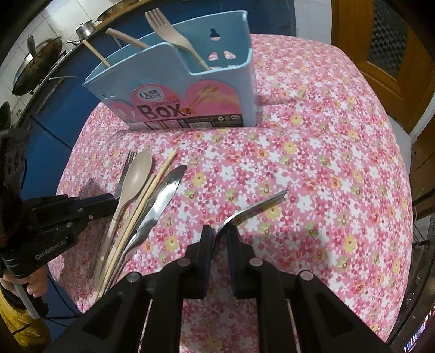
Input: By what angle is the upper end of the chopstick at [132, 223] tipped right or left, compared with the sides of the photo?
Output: 27 deg right
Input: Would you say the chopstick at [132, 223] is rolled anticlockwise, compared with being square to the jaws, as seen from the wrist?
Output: no
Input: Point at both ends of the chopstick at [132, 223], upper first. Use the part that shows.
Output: [176, 150] and [99, 298]
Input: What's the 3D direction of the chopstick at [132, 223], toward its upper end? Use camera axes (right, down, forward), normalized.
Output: [0.47, -0.83, 0.29]
